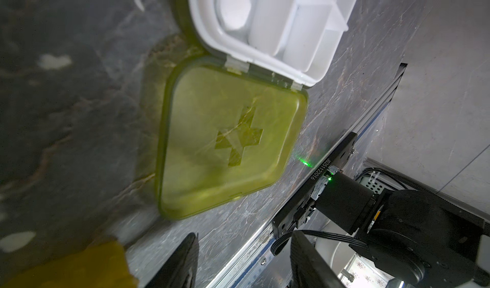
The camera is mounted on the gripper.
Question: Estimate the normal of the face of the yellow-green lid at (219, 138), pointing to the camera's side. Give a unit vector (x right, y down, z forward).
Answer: x=0.63, y=0.44, z=-0.64

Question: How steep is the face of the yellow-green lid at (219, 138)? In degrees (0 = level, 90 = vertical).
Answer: 2 deg.

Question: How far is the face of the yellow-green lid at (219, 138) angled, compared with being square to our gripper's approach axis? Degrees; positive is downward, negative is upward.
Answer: 8

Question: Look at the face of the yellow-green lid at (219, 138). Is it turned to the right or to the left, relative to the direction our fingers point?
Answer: To the right.

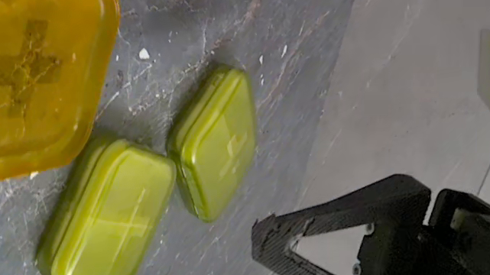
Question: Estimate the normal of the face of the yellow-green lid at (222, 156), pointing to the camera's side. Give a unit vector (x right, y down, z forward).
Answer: x=0.84, y=0.37, z=-0.39

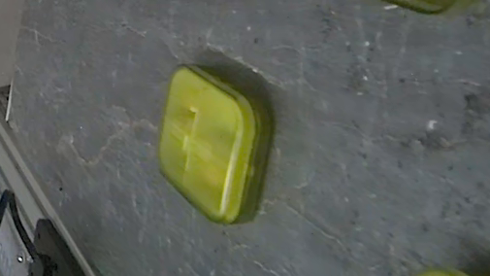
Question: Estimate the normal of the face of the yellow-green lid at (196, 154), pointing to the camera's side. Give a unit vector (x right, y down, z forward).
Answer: x=-0.75, y=-0.04, z=-0.66

